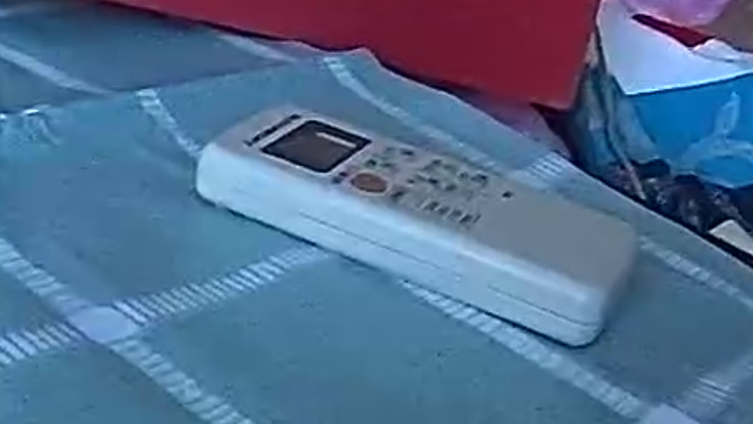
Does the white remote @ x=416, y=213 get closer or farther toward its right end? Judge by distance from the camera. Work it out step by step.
Ends: right x=621, y=297; left x=207, y=133
Axis, left to right (right, down, forward): (0.89, 0.34, -0.30)
Result: closer
